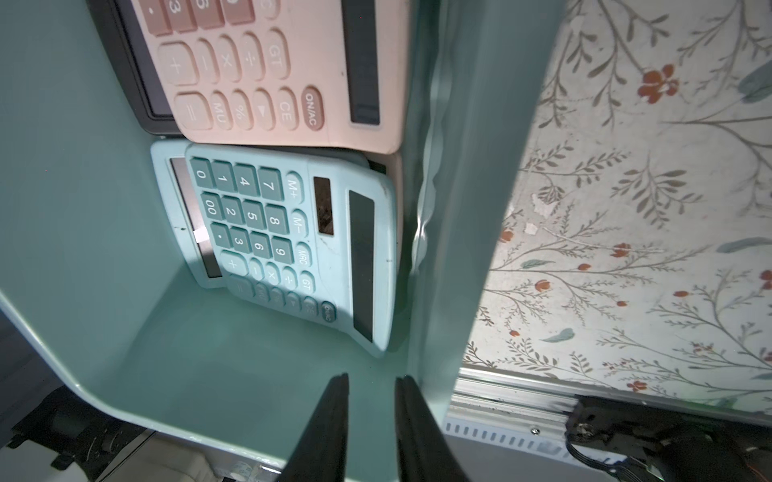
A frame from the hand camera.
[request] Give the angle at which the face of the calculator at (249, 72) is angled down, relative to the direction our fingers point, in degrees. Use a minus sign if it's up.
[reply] 4
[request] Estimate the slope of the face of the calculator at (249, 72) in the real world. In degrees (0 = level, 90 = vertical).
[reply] 7 deg
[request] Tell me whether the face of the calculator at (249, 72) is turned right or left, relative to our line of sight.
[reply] Left
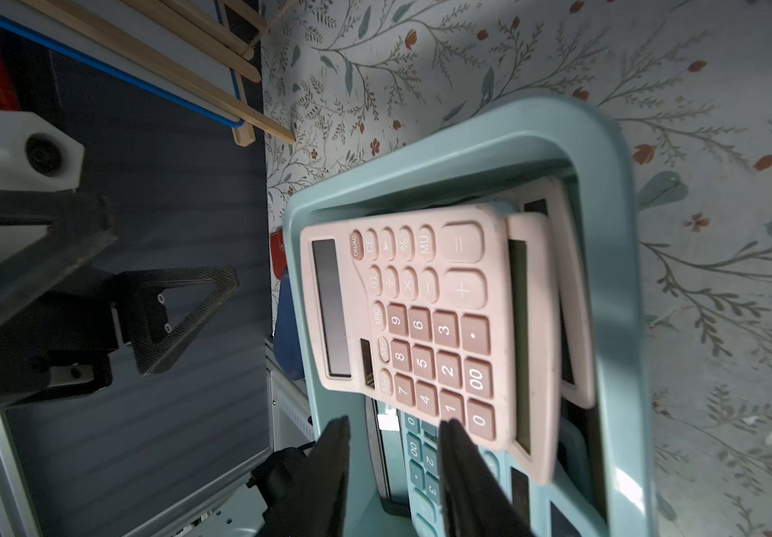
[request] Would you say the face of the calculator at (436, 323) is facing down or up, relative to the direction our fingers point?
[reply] Up
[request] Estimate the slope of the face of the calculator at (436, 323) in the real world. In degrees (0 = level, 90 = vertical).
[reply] 3 deg
